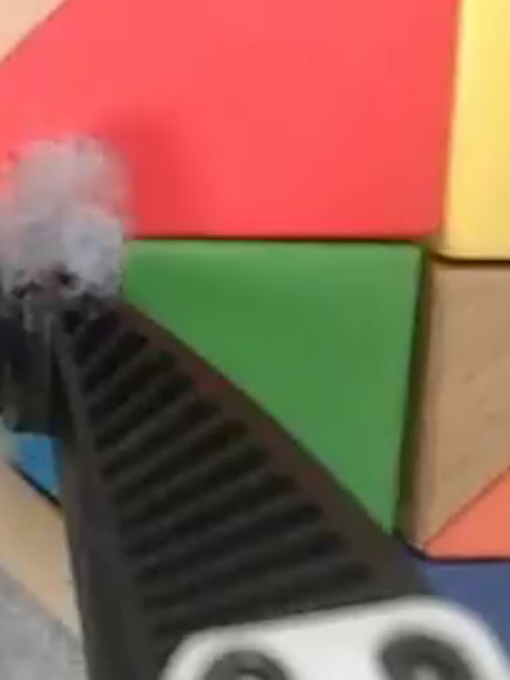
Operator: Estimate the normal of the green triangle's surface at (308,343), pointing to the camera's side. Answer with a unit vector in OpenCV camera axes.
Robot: (0.20, 0.38, -0.90)
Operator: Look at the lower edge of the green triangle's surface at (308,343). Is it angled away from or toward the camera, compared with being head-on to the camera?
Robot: Away
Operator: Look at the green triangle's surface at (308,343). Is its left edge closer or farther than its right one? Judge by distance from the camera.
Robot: Closer
